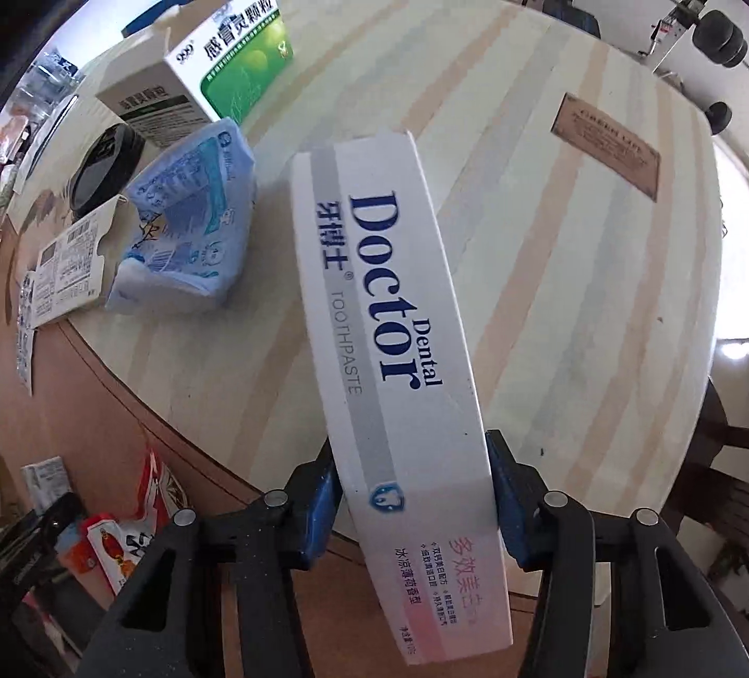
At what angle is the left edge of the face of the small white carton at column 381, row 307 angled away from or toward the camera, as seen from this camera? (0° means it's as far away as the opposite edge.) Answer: 2° away from the camera.
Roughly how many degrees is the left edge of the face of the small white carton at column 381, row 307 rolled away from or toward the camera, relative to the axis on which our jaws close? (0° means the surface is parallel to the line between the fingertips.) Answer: 3° toward the camera.
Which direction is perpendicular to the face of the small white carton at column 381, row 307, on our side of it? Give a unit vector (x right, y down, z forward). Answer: [-0.05, -0.02, -1.00]
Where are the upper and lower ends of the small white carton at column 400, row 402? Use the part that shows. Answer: column 345, row 140 and column 465, row 658
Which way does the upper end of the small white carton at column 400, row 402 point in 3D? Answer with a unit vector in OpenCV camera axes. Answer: [-0.21, -0.97, 0.09]
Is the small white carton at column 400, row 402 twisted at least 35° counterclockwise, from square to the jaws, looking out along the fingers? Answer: No.
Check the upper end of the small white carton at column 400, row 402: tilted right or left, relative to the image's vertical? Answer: Left.
